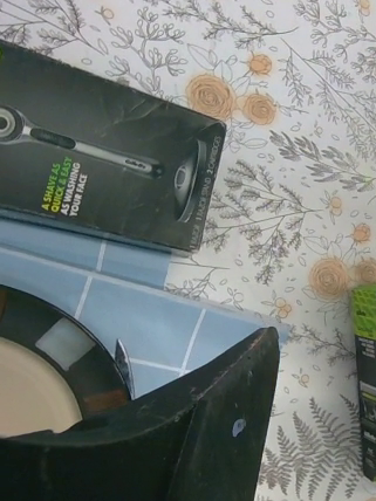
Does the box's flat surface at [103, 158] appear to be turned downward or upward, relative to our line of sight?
up
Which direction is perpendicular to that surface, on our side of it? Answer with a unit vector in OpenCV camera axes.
x=0.12, y=-0.08, z=-0.99
